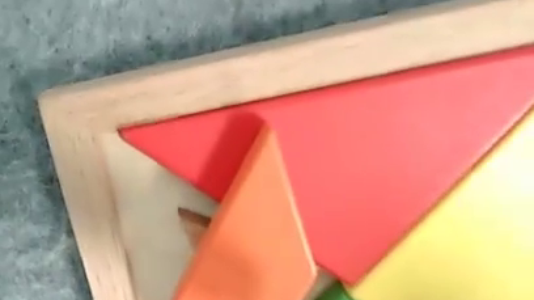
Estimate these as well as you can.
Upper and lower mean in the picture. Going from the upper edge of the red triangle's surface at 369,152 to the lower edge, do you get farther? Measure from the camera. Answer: Yes
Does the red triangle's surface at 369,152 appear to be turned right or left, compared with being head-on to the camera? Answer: Right
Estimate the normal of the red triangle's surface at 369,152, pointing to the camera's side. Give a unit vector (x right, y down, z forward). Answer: x=0.18, y=0.31, z=-0.93
